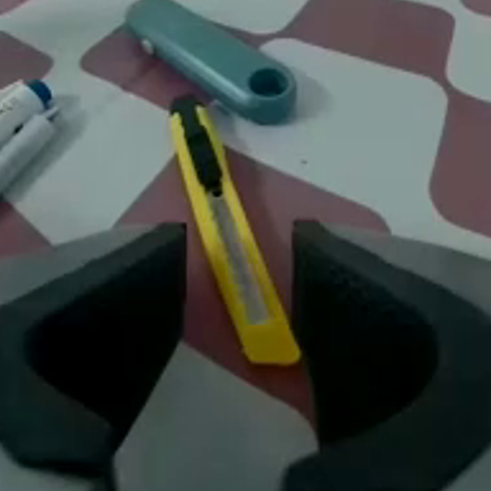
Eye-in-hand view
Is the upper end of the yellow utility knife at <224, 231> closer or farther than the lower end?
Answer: Farther.
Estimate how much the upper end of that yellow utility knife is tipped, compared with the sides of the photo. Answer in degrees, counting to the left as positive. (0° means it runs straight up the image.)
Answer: 18
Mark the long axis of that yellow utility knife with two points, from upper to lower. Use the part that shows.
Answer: <184, 99> and <274, 372>
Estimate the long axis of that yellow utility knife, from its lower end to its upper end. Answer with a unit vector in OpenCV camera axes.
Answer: x=-0.32, y=-0.90, z=0.30
